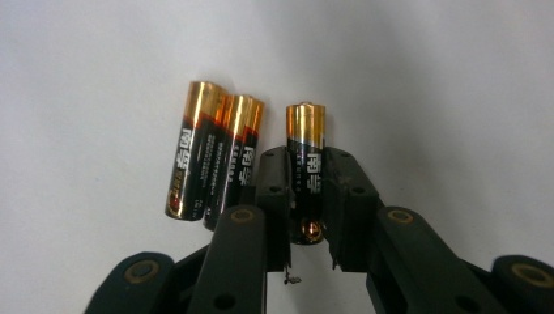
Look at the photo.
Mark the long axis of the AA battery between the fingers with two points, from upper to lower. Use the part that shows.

column 304, row 102 and column 307, row 244

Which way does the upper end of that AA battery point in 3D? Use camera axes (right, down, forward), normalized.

(-0.03, -0.99, -0.10)

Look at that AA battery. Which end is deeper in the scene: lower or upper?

Lower

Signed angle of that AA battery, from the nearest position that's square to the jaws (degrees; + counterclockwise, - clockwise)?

2

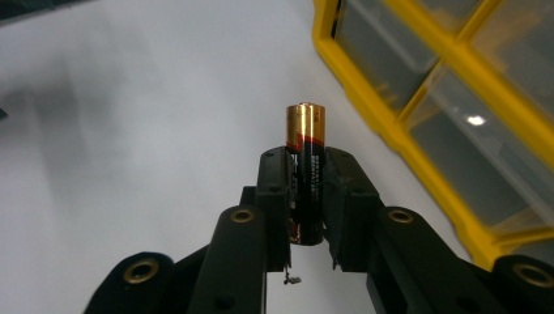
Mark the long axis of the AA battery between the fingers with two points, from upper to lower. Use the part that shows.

column 307, row 103 and column 306, row 245

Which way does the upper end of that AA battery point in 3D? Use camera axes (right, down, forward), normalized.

(0.01, -1.00, 0.02)

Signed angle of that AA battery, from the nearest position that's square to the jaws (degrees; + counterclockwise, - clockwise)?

0

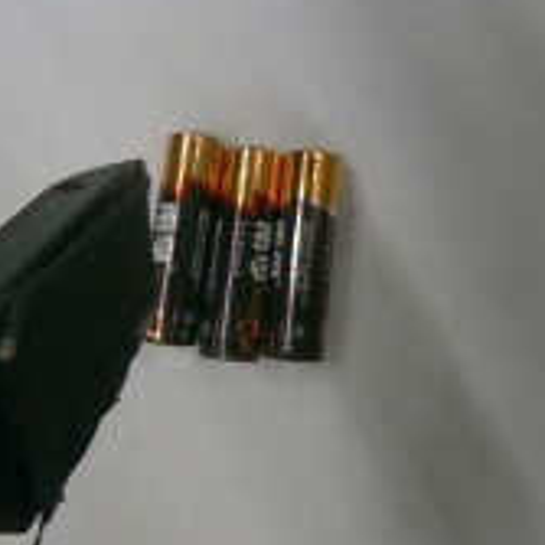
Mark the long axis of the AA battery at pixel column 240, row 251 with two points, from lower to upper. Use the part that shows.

column 230, row 359 and column 250, row 147

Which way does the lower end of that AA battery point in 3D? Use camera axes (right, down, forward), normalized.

(-0.07, 1.00, -0.04)

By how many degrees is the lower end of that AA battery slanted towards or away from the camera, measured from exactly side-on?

4 degrees towards

